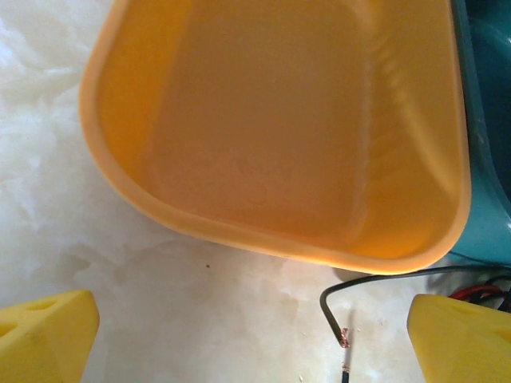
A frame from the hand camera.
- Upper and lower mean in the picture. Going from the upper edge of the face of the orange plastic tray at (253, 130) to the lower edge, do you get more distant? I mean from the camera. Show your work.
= Normal (right, down, forward): [0.27, -0.32, -0.91]
Result: nope
